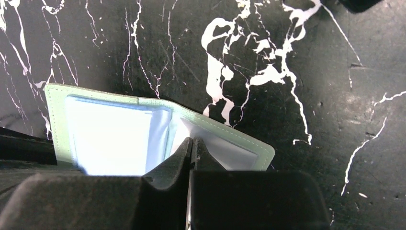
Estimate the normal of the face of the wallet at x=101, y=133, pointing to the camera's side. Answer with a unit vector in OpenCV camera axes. x=0.02, y=0.44, z=-0.90
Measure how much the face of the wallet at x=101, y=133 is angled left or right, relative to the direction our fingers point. Right by 1°.
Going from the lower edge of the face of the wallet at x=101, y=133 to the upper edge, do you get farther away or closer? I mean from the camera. Closer.
